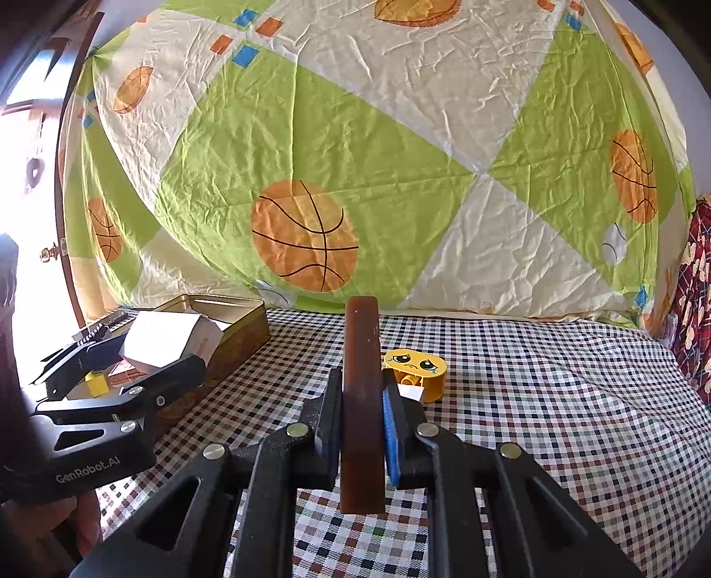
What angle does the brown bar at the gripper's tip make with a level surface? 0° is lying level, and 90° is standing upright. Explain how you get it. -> Ends: upper (x=361, y=296); lower (x=361, y=514)
Axis, lower to upper (right, down, forward): (0.01, -0.74, 0.68)
Up: (-0.05, -0.94, -0.33)
Result: 28°
